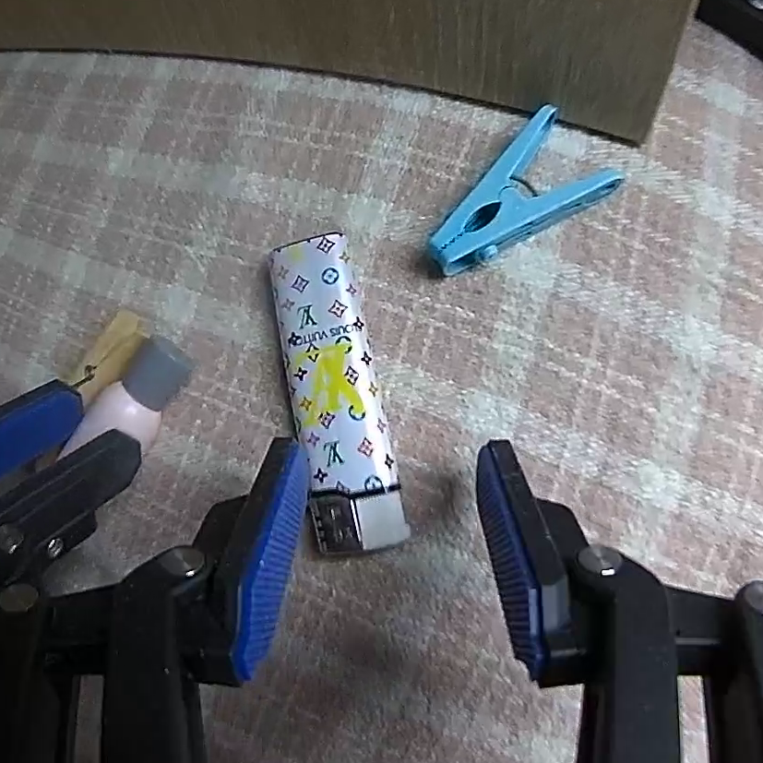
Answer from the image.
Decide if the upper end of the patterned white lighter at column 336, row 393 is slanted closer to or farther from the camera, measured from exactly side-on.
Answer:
farther from the camera
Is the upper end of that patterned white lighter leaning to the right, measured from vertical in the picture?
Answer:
no
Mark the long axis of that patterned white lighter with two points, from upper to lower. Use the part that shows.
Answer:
column 308, row 235 and column 368, row 550
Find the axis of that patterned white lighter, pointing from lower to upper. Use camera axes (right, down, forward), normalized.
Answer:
[-0.20, -0.97, 0.15]
